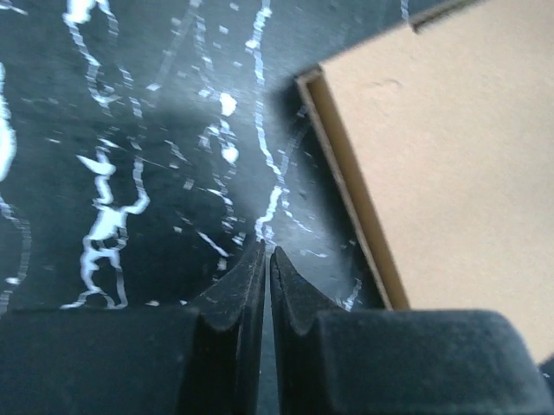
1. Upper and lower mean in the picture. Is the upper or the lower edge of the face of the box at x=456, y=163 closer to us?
Upper.
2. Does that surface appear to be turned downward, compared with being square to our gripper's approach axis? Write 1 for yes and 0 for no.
0
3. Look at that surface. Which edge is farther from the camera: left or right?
Right.
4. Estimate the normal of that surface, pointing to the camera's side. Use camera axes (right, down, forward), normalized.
[0.23, 0.21, -0.95]
